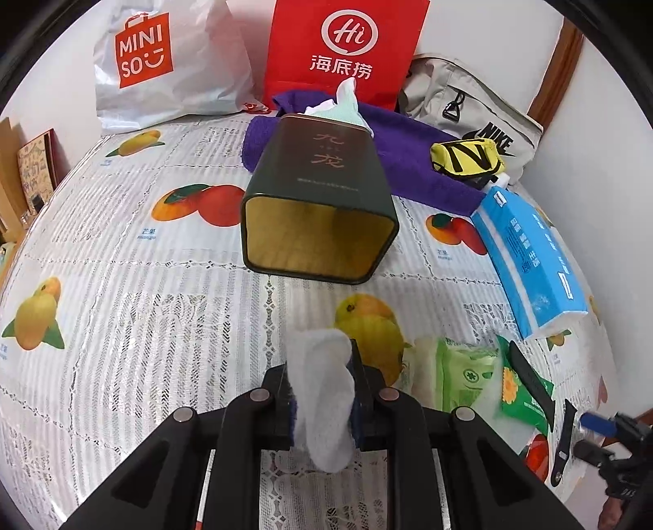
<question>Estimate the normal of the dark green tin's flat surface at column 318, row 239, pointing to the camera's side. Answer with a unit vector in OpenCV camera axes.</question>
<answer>x=-0.01, y=0.80, z=-0.60</answer>
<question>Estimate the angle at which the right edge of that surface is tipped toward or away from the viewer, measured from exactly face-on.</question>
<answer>Toward by 2°</answer>
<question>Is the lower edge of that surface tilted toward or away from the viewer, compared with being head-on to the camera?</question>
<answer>Away</answer>
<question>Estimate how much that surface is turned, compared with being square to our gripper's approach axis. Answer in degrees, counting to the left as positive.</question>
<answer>1</answer>
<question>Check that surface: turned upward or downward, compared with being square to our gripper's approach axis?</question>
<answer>Down</answer>
